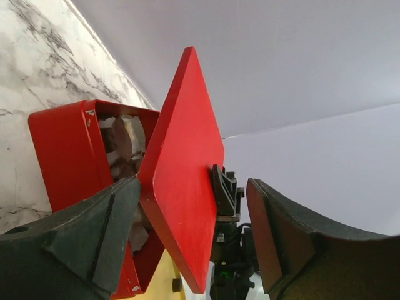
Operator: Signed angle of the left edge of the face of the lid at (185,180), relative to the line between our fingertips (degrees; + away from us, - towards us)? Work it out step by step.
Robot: Normal (right, down, forward): x=0.97, y=-0.08, z=-0.25
Line between the fingertips: x=1.00, y=0.00, z=-0.01
Result: -75
